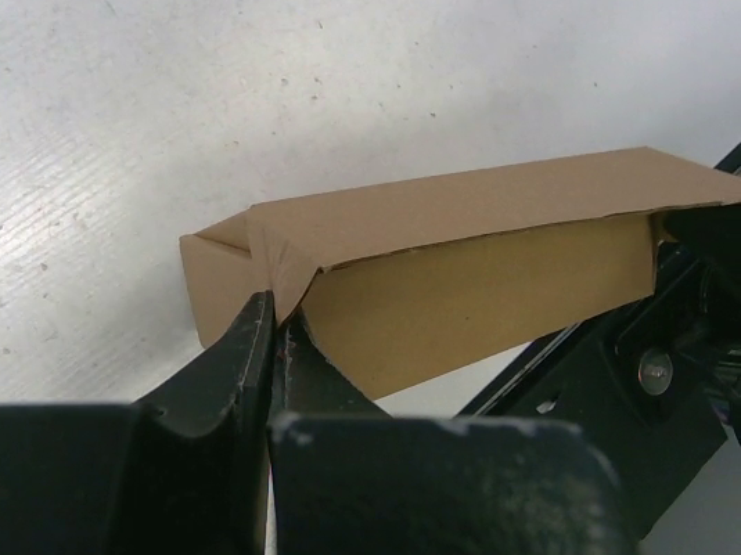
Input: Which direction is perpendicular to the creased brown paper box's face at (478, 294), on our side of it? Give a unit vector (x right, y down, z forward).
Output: [0.51, 0.16, -0.85]
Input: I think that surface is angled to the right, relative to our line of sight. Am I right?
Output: Yes
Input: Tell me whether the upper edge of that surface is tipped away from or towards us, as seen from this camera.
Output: Towards
